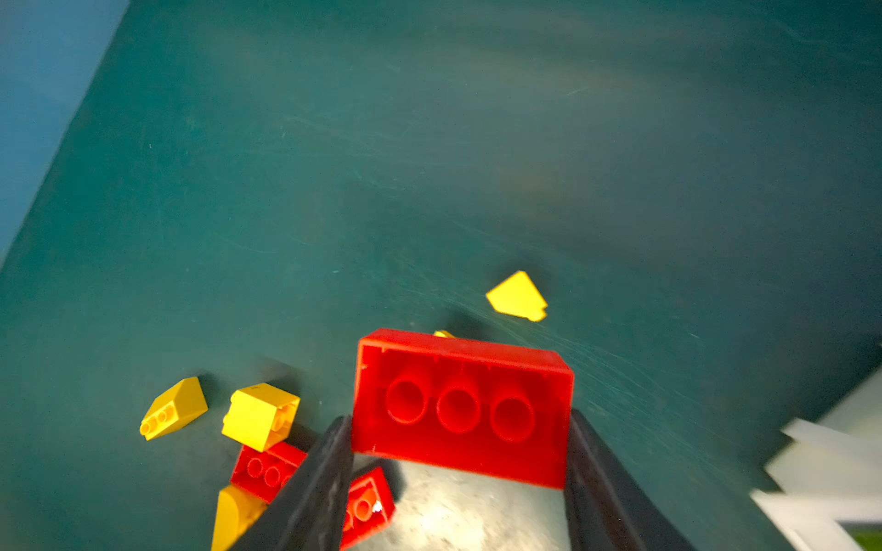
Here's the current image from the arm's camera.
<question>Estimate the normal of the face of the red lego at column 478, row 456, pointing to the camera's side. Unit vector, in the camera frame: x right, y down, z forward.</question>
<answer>x=-0.07, y=-0.05, z=-1.00</answer>
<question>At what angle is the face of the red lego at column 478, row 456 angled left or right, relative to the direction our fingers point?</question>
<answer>left by 5 deg</answer>
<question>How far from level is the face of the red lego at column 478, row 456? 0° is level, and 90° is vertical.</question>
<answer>7 deg</answer>
